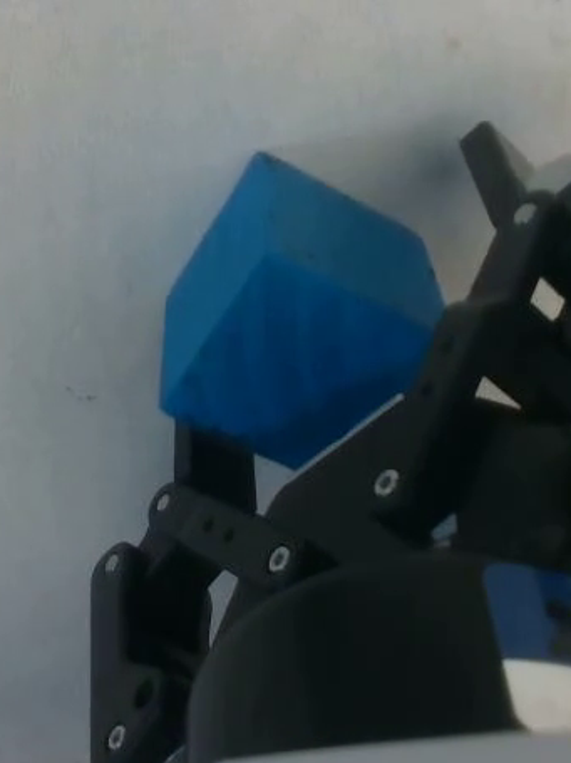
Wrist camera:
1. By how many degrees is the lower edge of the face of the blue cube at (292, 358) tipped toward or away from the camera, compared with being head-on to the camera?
34 degrees away from the camera.
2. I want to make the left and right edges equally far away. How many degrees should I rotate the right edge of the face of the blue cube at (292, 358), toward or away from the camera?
Turn it 3 degrees toward the camera.
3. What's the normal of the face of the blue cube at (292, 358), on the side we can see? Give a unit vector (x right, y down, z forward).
[0.04, 0.57, -0.82]
